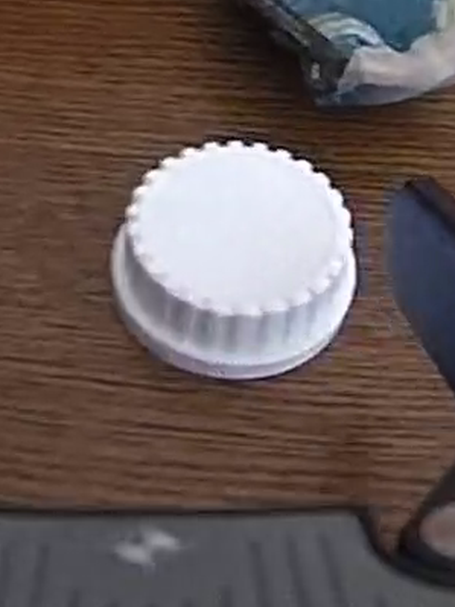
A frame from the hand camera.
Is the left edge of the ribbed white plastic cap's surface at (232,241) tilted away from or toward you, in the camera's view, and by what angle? 6° toward me
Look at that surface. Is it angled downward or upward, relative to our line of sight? Upward
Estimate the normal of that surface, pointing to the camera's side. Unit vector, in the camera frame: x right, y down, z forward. x=0.08, y=-0.55, z=-0.83
